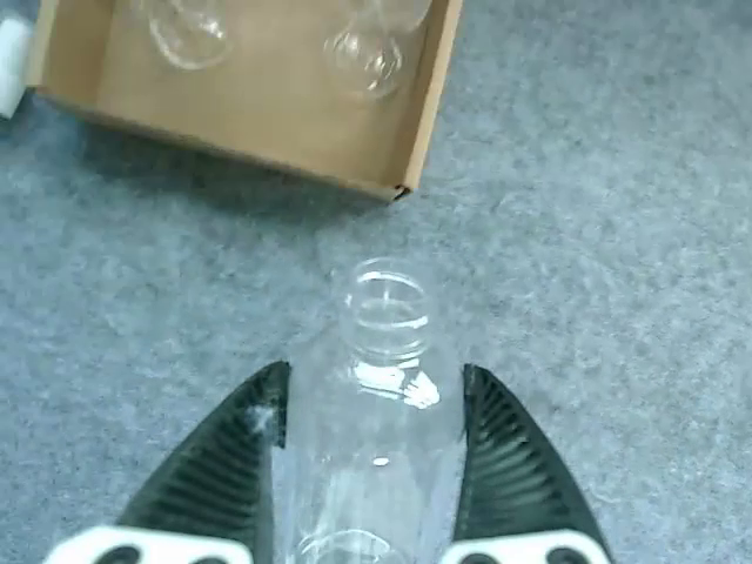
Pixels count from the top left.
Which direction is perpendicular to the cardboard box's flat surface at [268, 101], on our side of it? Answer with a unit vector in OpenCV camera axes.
(0.10, -0.01, -1.00)
